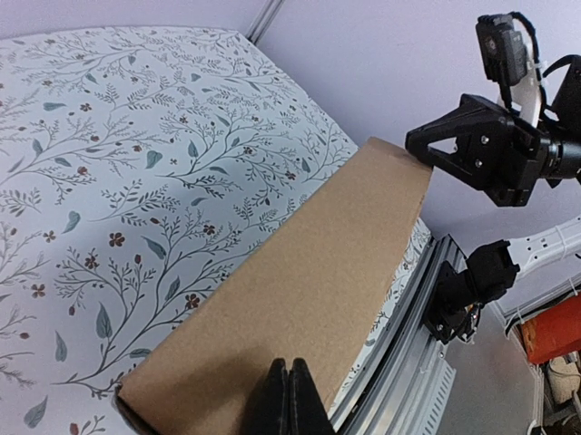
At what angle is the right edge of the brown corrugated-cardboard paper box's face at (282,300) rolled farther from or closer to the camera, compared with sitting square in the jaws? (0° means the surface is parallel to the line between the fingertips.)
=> 14 degrees farther
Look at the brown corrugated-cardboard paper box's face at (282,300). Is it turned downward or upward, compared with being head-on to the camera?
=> Up
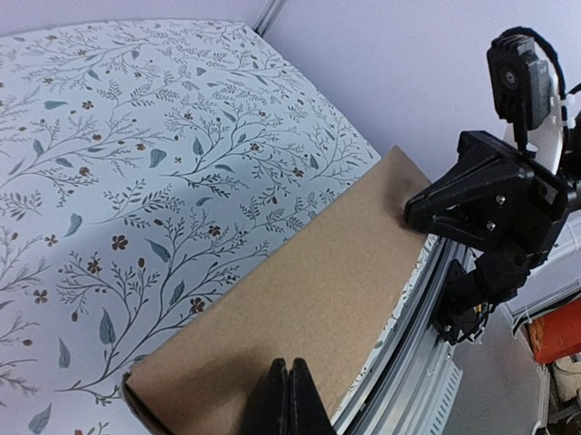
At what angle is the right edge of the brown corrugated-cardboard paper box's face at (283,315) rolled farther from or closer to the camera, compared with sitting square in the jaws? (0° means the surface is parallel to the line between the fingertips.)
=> 26 degrees farther
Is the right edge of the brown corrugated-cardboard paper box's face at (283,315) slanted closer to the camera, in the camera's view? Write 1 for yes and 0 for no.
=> 0
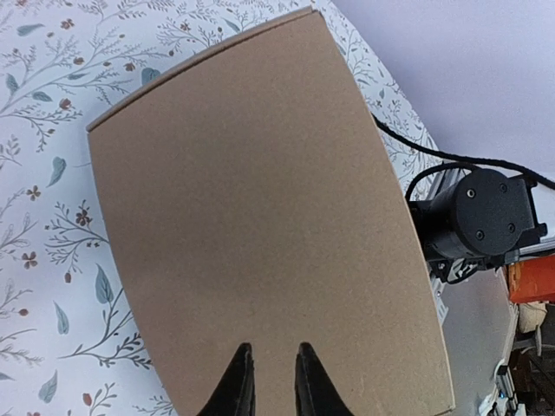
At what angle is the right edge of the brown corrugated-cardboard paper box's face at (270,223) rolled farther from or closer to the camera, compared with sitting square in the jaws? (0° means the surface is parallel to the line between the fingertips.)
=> 17 degrees closer
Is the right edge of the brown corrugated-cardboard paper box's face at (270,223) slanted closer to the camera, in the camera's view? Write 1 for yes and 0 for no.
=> 1
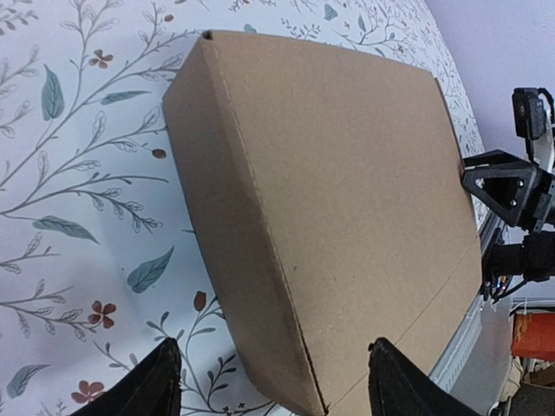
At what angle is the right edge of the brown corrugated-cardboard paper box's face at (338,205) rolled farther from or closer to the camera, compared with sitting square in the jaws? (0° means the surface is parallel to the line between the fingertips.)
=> 35 degrees farther
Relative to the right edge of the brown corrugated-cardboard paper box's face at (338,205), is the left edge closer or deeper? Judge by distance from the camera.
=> Closer
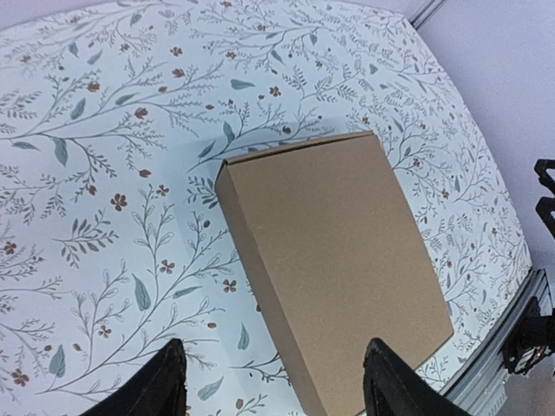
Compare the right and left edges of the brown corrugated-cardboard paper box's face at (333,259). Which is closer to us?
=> Left
